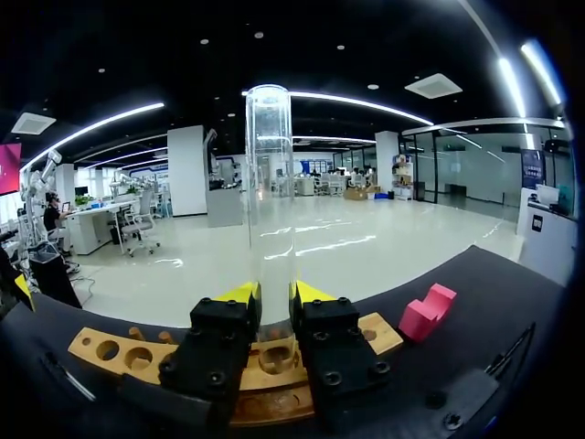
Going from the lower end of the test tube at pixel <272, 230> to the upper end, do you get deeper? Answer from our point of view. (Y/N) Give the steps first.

Ends: upper <268, 85>; lower <279, 373>
Axis, lower to upper (right, down, forward): x=-0.03, y=-1.00, z=-0.08
Result: N

